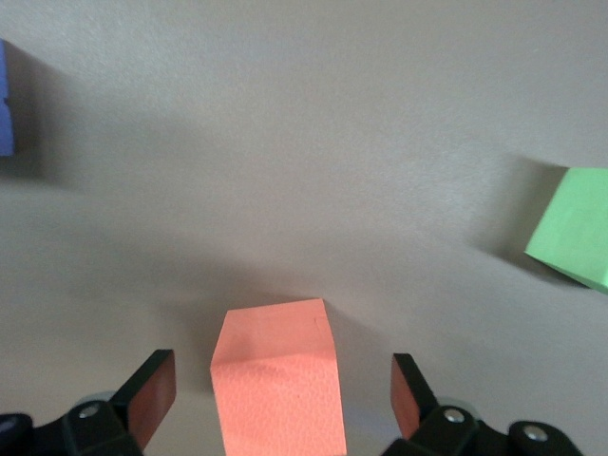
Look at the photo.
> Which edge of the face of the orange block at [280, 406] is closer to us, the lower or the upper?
the upper edge
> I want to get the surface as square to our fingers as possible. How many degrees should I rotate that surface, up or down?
turn it 7 deg up
